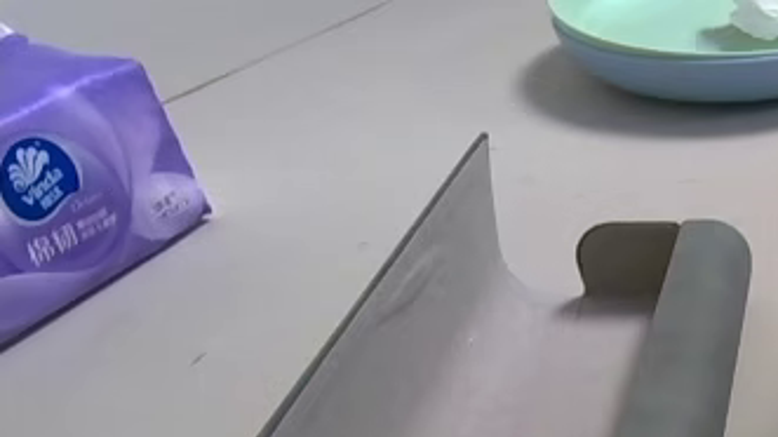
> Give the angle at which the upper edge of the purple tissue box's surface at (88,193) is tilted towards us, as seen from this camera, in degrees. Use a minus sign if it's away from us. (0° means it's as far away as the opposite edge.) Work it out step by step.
Normal (right, down, forward): [0.79, 0.05, -0.61]
Result: 1
